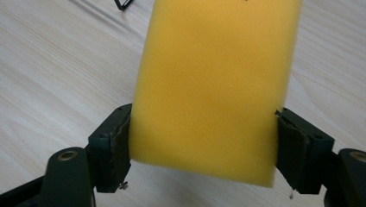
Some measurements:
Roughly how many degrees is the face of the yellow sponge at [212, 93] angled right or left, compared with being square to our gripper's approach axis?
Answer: Left by 1 degree
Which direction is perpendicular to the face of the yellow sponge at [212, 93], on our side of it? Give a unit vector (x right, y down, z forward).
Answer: x=-0.01, y=-0.02, z=-1.00
